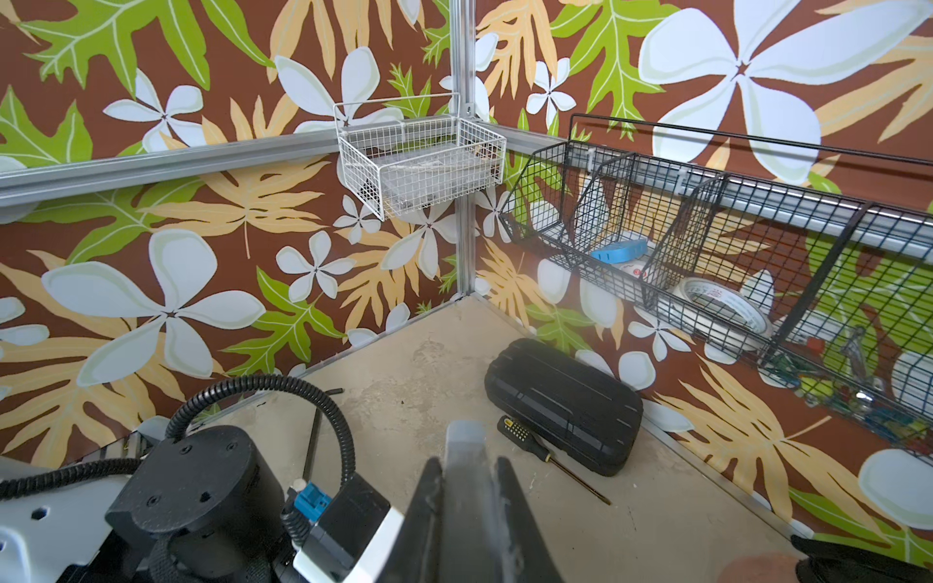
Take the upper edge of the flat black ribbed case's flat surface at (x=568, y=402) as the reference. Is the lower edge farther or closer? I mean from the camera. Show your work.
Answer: Normal (right, down, forward): (-0.01, -0.82, -0.57)
Result: closer
